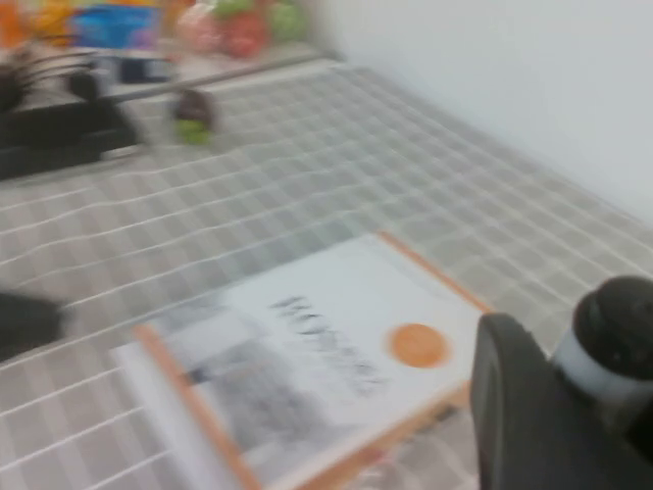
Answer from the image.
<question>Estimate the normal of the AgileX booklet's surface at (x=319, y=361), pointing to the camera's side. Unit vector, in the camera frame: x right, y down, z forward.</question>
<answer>x=0.06, y=-0.80, z=-0.59</answer>
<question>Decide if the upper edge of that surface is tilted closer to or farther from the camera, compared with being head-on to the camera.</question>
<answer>farther</answer>
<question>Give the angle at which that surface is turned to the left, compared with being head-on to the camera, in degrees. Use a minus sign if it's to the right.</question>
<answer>-4</answer>
